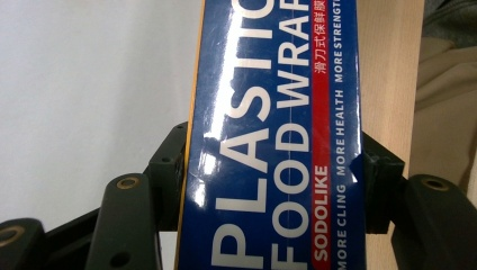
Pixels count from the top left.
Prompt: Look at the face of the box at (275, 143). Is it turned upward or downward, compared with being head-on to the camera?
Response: Up.

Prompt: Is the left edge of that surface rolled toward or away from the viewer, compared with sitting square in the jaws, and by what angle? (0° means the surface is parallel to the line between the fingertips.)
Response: Away by 3°.

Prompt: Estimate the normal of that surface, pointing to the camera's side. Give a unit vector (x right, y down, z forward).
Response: (-0.06, -0.20, -0.98)

